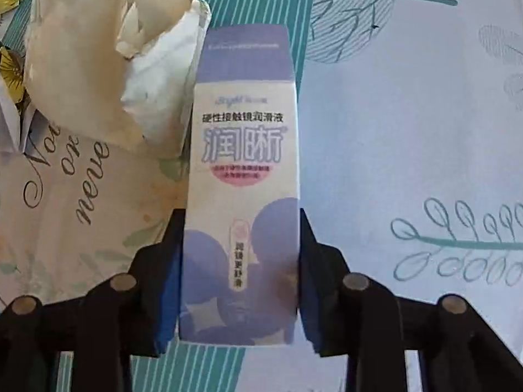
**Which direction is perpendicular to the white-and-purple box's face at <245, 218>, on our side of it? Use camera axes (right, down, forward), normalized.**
(-0.08, -0.13, -0.99)

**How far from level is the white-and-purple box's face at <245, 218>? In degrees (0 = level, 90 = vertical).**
2 degrees

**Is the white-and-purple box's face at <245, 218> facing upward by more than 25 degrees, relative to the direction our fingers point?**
yes

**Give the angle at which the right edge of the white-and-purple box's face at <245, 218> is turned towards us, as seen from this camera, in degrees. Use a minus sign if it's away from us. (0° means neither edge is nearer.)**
7

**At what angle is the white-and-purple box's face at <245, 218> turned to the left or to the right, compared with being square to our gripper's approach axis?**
left by 11 degrees

